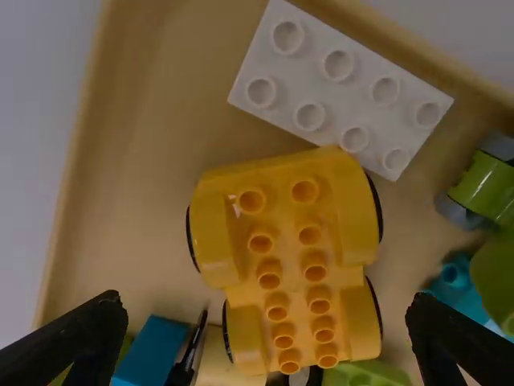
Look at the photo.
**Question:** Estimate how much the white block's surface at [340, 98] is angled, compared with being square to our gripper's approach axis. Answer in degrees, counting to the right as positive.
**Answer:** 2

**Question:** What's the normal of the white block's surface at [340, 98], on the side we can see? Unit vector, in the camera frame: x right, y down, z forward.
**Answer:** x=0.01, y=0.39, z=-0.92

